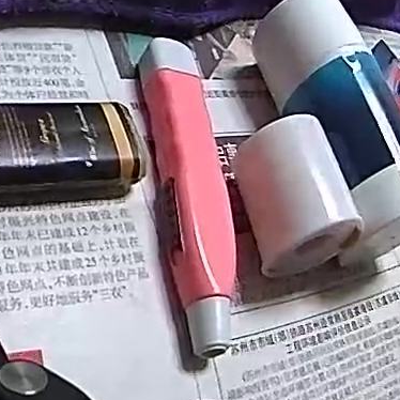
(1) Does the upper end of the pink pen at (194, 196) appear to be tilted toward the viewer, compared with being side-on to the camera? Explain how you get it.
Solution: Ends: upper (163, 36); lower (210, 357)
Axis, lower to upper (right, down, forward): (-0.16, -0.87, 0.47)
Result: No.
